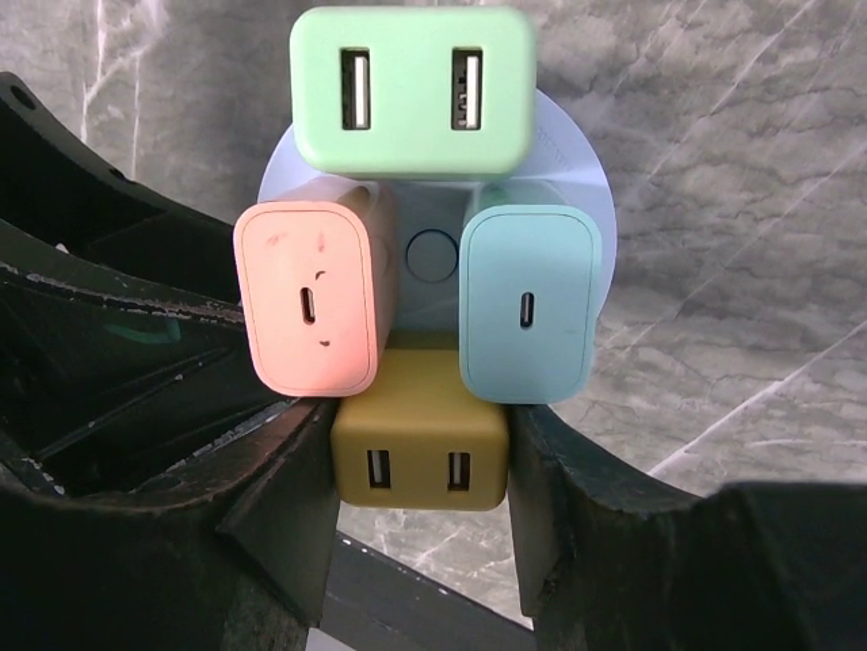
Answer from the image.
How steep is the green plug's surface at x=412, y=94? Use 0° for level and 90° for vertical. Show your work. Normal (right, down, forward): (-0.02, 0.32, -0.95)
Up: (-0.41, 0.47, -0.78)
Result: 26°.
